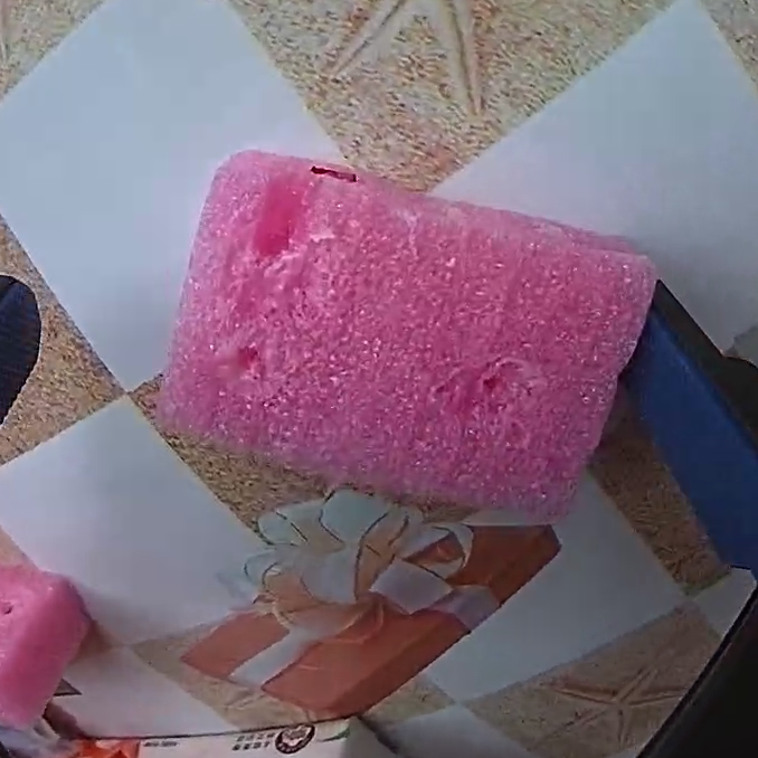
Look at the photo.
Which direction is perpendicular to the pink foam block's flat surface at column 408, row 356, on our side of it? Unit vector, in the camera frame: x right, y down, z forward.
(-0.01, 0.41, -0.91)
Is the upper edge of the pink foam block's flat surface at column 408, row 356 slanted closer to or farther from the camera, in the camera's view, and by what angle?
closer by 22 degrees
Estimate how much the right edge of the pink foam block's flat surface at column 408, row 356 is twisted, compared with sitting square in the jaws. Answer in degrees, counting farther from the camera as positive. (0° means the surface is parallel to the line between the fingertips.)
-6
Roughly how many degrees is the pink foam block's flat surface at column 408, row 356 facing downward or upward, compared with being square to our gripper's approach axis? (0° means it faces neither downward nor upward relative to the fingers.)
up by 15 degrees
